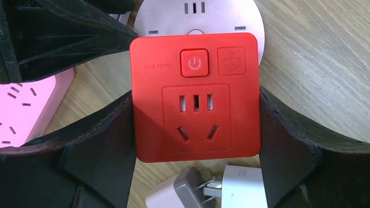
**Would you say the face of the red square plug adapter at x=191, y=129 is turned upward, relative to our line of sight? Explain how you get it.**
Normal (right, down, forward): (-0.06, 0.17, -0.98)
Result: No.

